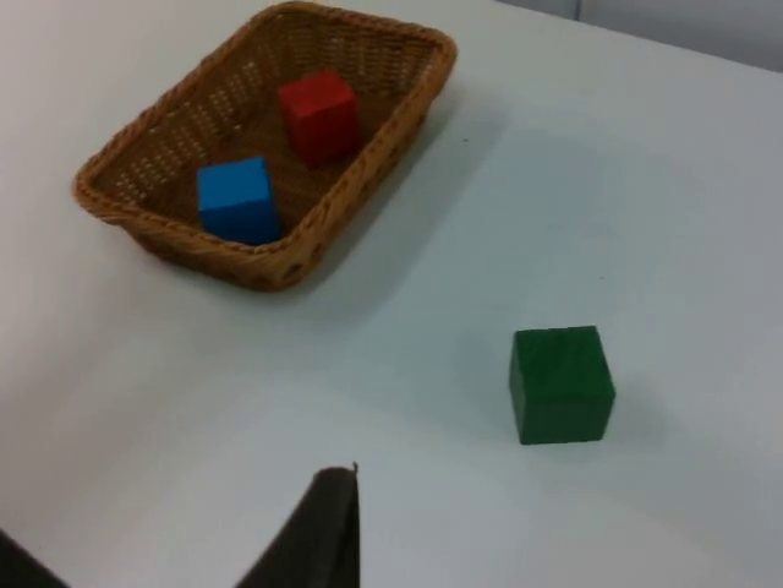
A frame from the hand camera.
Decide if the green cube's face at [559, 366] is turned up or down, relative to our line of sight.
up

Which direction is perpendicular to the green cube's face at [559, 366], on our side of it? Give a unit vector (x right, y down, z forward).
[-0.08, -0.67, -0.74]

